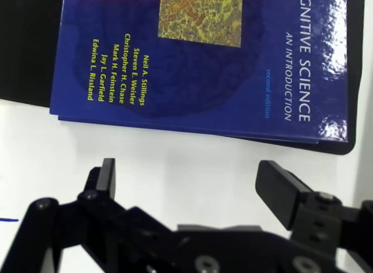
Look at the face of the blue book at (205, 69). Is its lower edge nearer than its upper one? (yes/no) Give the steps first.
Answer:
Normal (right, down, forward): x=0.29, y=-0.10, z=-0.95
Result: yes
